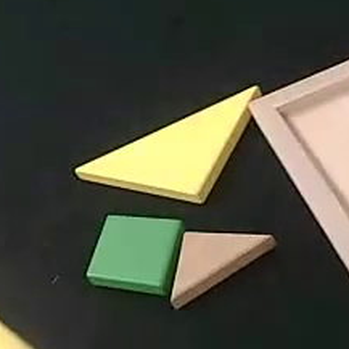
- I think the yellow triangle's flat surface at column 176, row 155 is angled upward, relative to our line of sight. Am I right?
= Yes
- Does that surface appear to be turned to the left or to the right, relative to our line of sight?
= To the left
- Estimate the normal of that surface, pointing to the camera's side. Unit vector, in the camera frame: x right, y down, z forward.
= (-0.35, -0.62, -0.70)
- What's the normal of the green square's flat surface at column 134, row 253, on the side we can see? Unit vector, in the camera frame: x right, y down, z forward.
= (-0.37, -0.61, -0.70)
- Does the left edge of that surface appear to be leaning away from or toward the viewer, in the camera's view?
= Away from the viewer
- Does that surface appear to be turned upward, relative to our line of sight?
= Yes
